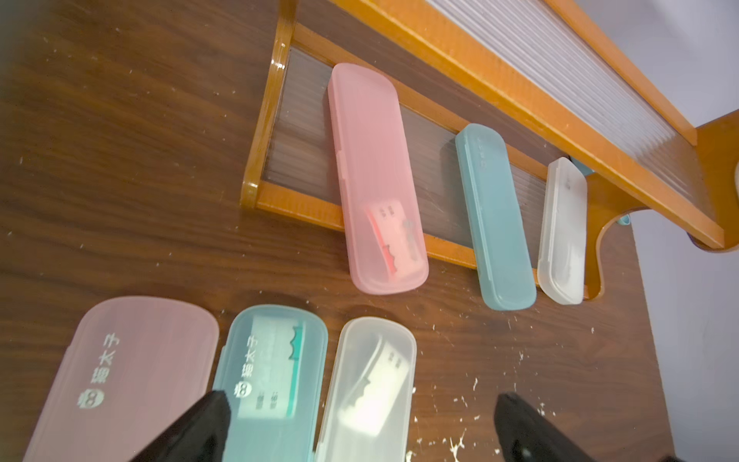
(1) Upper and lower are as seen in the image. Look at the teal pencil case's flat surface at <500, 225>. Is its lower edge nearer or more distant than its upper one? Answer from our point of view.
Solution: nearer
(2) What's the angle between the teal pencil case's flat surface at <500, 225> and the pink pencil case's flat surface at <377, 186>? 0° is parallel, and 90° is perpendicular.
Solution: 1 degree
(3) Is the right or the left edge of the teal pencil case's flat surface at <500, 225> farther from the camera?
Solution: right
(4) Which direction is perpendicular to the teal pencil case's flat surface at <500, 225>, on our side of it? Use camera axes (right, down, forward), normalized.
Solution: x=0.40, y=-0.31, z=-0.86
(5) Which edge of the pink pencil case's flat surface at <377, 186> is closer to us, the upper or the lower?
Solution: lower
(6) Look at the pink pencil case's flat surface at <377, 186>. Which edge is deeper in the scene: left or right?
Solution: right
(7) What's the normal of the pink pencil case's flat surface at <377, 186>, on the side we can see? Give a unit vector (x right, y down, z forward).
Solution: x=0.40, y=-0.33, z=-0.86
